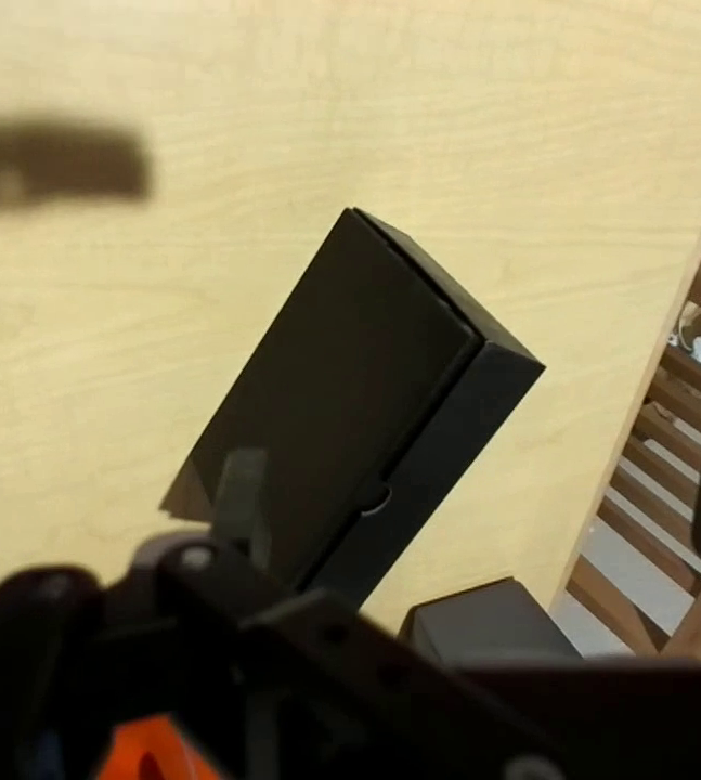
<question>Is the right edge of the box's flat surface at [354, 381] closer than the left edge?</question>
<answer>yes</answer>
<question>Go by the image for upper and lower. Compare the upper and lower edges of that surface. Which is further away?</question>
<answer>upper</answer>
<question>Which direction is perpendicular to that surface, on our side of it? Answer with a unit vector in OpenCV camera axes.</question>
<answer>[-0.73, -0.26, -0.63]</answer>
